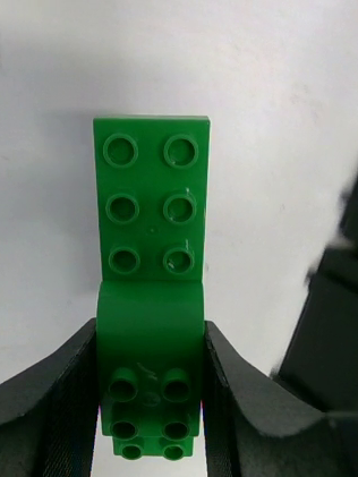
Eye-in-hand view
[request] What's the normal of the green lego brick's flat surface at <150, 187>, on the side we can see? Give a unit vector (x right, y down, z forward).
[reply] x=0.06, y=0.35, z=-0.94
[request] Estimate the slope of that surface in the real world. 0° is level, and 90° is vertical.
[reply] 27°
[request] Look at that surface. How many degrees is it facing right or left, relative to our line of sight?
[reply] 0°
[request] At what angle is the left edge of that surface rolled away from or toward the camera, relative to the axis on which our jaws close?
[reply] 3° toward
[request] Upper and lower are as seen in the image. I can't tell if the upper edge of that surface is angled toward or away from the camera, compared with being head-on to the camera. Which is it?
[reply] toward
